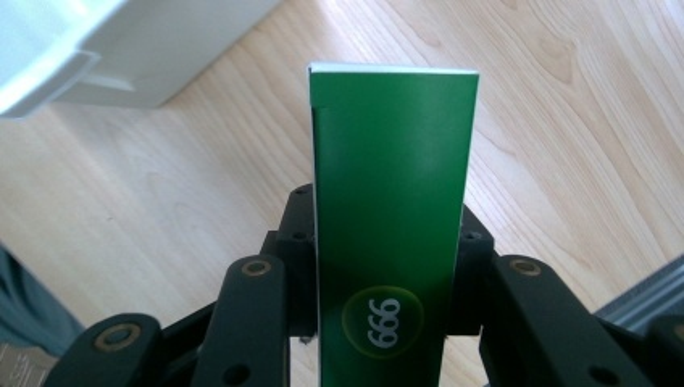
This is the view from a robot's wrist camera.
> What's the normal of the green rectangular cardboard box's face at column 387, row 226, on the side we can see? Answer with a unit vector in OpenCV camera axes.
[0.01, 0.32, -0.95]
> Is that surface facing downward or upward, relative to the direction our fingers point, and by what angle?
0°.
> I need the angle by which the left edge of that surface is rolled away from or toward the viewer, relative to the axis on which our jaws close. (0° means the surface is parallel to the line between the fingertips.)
0°.
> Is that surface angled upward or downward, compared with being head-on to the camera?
Downward.
